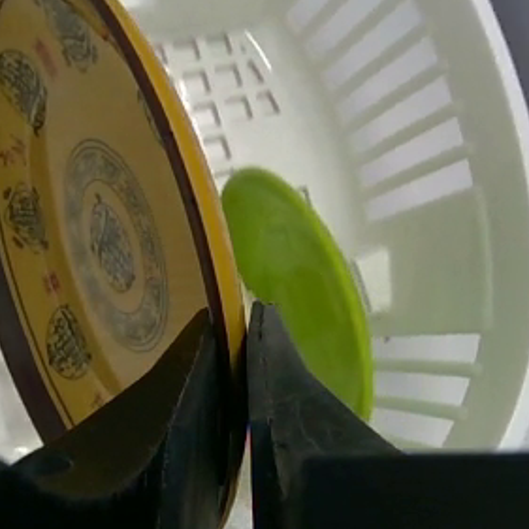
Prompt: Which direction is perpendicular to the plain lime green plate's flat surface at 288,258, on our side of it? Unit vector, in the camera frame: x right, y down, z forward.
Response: [-0.85, 0.14, -0.50]

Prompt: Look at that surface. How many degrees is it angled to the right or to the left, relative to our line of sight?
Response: 57° left

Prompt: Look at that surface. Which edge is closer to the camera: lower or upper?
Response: upper

